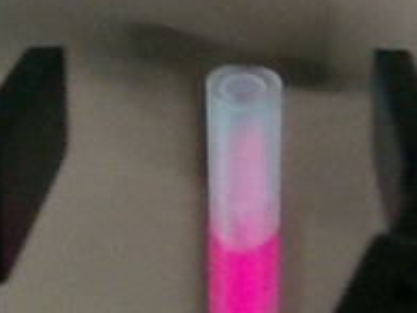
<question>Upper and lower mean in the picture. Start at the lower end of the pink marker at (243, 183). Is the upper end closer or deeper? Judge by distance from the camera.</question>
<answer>closer</answer>
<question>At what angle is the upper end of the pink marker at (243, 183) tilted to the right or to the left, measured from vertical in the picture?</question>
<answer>1° right</answer>
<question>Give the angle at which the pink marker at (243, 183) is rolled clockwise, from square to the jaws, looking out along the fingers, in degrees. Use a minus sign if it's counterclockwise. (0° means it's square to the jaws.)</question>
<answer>3</answer>
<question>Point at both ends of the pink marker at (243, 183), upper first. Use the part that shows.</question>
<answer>(246, 67) and (240, 312)</answer>
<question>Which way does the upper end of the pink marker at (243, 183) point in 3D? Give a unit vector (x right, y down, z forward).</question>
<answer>x=-0.01, y=-0.75, z=-0.67</answer>
